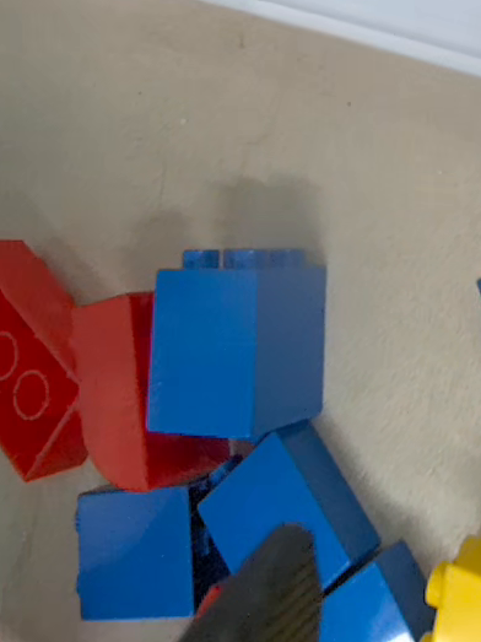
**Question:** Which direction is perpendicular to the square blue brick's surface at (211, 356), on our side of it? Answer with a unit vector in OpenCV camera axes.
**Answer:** (-0.60, 0.07, -0.80)

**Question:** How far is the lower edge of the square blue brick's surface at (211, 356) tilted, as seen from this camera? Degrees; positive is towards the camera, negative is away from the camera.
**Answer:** -7

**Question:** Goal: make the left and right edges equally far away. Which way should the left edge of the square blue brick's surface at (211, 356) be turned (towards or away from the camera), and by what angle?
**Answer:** turn it 38° towards the camera

